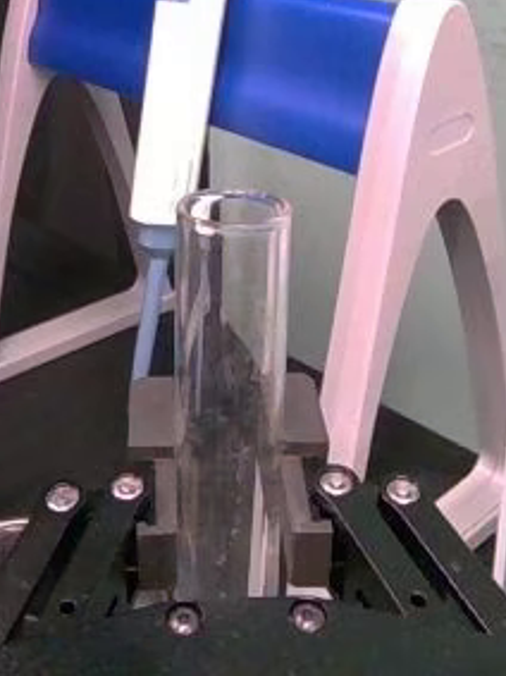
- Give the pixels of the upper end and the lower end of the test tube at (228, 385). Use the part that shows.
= (230, 192) and (226, 600)
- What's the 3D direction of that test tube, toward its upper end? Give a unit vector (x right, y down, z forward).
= (0.02, -0.92, -0.40)
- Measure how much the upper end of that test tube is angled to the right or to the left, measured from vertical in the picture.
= 1 degree right
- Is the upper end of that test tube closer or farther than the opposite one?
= Closer
